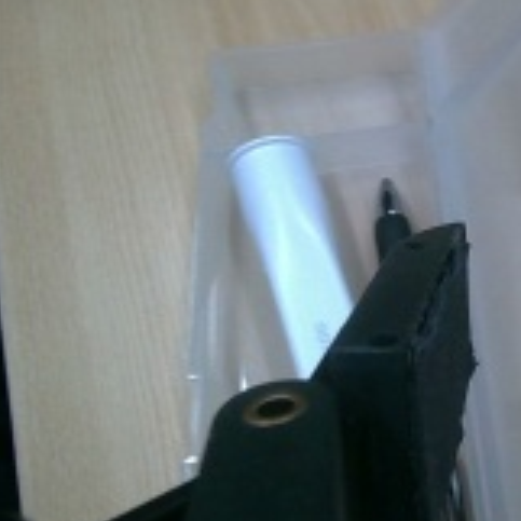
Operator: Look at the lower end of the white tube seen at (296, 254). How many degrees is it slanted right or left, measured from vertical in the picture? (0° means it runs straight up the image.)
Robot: 17 degrees right
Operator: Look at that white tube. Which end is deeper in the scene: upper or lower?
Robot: upper
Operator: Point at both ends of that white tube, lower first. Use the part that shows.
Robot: (330, 368) and (262, 137)
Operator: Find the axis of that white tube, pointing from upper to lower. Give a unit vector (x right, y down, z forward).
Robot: x=0.22, y=0.85, z=-0.48
